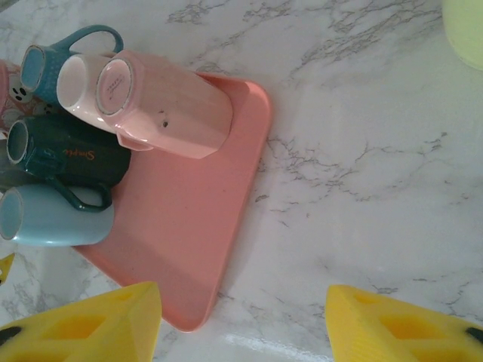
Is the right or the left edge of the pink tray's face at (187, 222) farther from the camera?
The left edge.

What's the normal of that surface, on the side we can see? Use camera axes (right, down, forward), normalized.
x=-0.50, y=-0.08, z=-0.86

